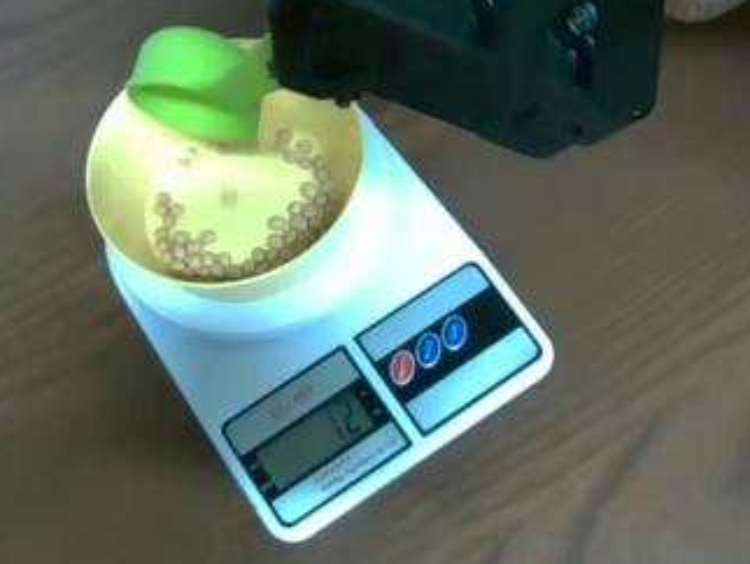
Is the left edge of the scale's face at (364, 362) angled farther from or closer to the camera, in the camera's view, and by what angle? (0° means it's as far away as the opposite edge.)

0 deg

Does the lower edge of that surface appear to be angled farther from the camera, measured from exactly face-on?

No

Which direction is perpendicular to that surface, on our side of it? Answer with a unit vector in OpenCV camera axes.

(0.02, -0.35, -0.94)

